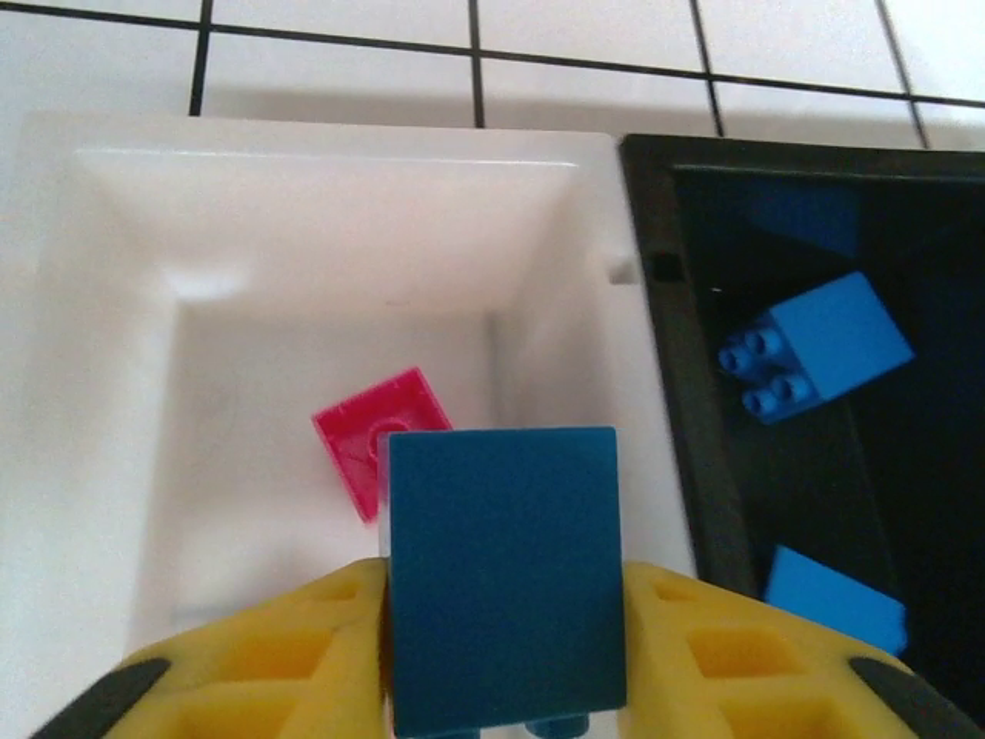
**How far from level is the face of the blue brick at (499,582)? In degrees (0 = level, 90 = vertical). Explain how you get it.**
Normal (right, down, forward): [0.14, -0.20, -0.97]
Up: [0.17, -0.33, -0.93]
Result: 8°

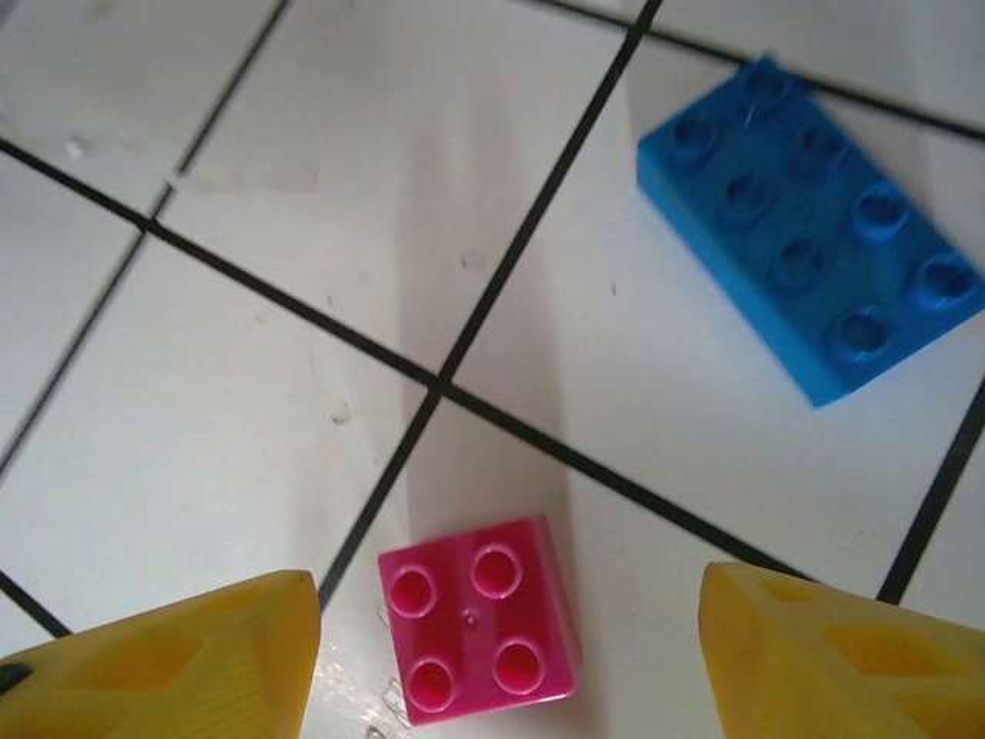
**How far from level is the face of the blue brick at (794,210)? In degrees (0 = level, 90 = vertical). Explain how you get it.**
Normal (right, down, forward): [-0.25, -0.18, -0.95]
Up: [-0.21, -0.20, -0.96]
Result: 2°

